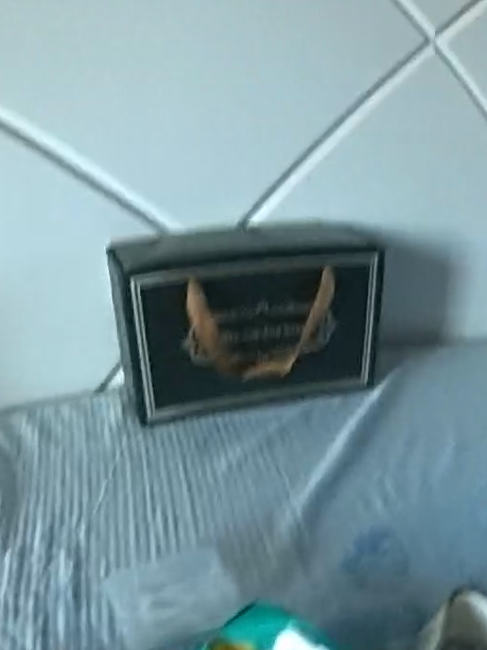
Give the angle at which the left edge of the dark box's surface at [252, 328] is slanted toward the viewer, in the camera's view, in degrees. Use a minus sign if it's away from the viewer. 17
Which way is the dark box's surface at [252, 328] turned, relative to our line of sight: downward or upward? down
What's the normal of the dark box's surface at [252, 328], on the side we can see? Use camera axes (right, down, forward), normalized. x=0.26, y=0.37, z=-0.89
